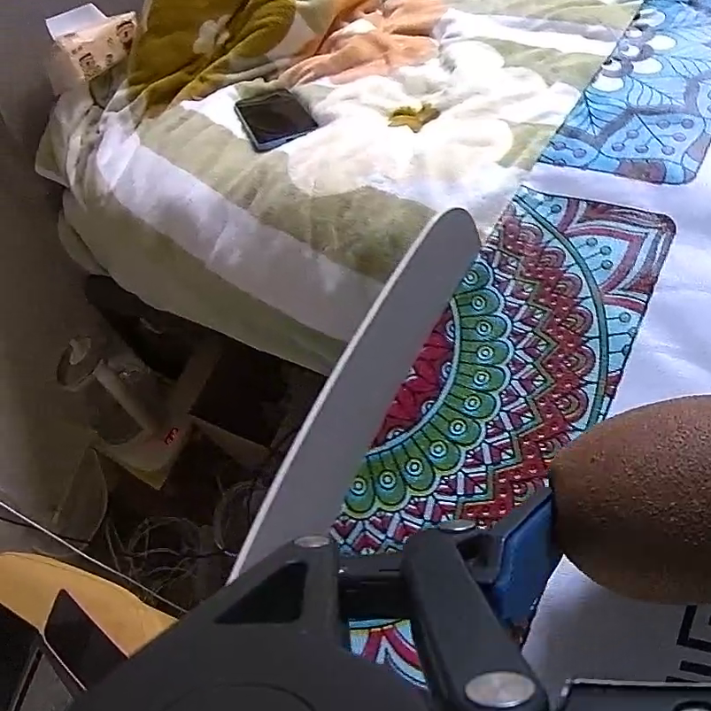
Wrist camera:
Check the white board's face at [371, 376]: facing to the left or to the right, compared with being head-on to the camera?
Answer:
right
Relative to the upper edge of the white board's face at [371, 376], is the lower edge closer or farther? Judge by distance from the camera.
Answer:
farther
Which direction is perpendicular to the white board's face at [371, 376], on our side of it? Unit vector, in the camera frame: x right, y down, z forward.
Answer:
(0.78, 0.24, -0.58)
